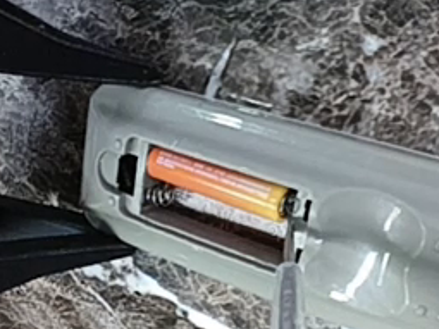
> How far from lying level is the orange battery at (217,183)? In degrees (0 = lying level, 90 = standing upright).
3 deg
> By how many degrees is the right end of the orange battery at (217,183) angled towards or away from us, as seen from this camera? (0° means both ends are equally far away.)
towards us by 30 deg
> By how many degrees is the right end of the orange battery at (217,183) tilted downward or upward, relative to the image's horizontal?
downward by 19 deg
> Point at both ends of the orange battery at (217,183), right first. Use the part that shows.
(287,206) and (148,159)
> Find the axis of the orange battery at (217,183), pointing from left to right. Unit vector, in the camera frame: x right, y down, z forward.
x=0.83, y=0.27, z=-0.49
